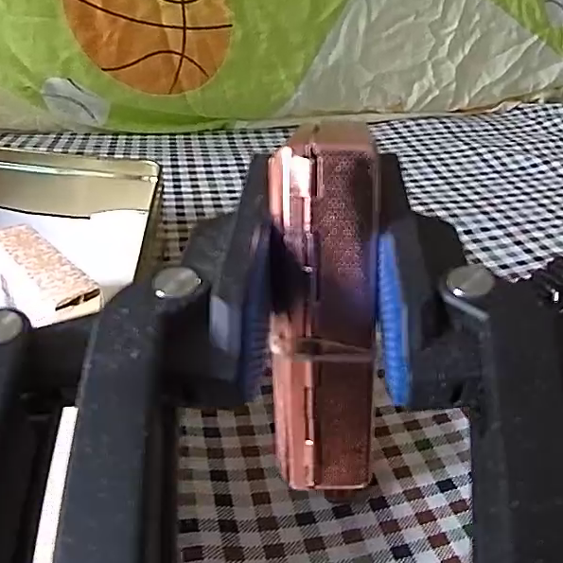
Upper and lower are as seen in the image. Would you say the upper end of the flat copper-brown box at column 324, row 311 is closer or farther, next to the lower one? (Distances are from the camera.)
Closer.

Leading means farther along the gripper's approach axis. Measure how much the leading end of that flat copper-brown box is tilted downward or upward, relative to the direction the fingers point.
Up by 70°.

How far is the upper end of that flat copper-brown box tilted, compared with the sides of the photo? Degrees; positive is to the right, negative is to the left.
-1

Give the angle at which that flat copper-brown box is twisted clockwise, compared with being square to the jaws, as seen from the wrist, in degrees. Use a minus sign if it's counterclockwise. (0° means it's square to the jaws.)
-1

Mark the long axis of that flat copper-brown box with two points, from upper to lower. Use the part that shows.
column 321, row 124 and column 328, row 494

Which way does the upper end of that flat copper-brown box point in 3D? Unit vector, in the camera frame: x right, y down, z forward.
(-0.03, -0.93, -0.36)

